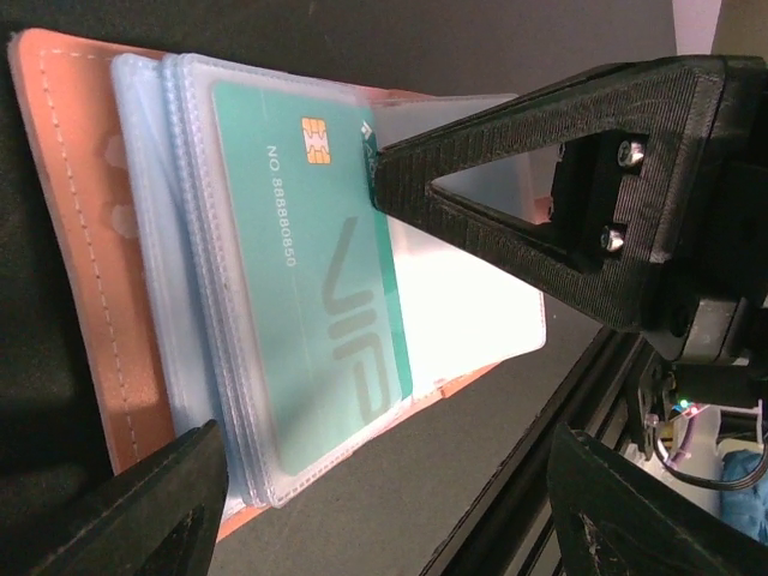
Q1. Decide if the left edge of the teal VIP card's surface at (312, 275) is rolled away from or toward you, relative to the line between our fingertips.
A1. toward

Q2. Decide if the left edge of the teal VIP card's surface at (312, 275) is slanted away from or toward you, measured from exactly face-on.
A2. toward

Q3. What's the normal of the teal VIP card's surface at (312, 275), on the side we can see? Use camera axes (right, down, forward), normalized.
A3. (0.78, -0.04, -0.63)

